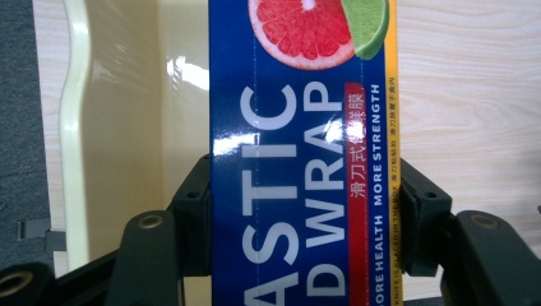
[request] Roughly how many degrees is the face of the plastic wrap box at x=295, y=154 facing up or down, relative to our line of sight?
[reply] Up by 1 degree.
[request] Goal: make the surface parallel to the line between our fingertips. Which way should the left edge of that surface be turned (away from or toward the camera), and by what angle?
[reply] Turn it away from the camera by 2 degrees.
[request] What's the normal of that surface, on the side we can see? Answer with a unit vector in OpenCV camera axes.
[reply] (0.03, -0.02, -1.00)
